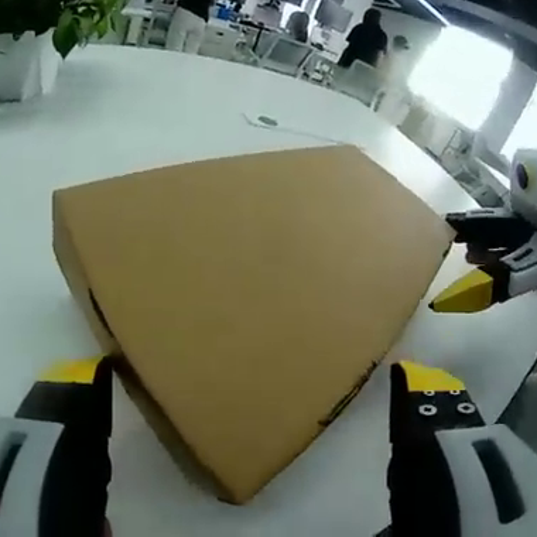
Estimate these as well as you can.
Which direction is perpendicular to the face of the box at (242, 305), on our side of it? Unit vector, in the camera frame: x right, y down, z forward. x=0.37, y=-0.61, z=-0.70
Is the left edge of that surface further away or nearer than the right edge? Nearer
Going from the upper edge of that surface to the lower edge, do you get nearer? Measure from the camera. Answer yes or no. Yes
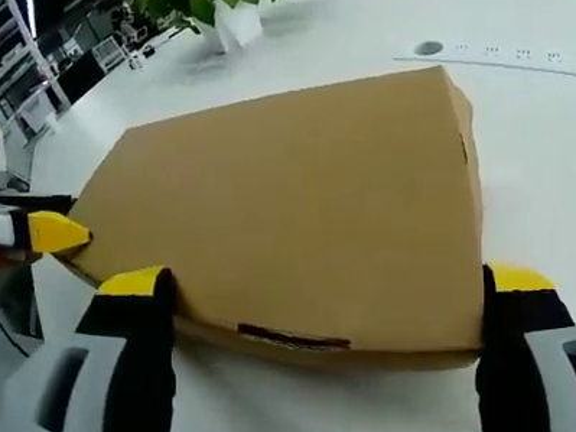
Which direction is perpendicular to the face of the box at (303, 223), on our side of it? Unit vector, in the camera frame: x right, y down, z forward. x=-0.40, y=-0.55, z=-0.73
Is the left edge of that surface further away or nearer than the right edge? Further away
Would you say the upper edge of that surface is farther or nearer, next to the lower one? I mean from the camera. Farther
